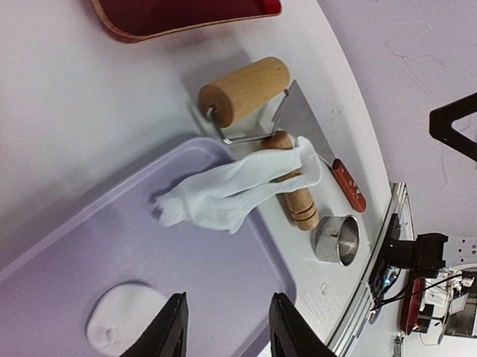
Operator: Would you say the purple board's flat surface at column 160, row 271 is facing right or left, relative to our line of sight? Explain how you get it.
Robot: Normal (right, down, forward): (0.64, -0.05, -0.77)
Result: right
